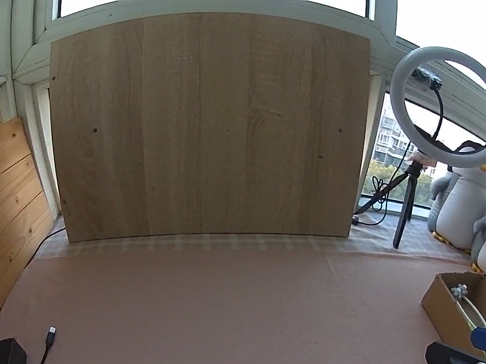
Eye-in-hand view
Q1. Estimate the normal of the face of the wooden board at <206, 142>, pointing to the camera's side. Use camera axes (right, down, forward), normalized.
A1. (0.09, 0.20, -0.98)

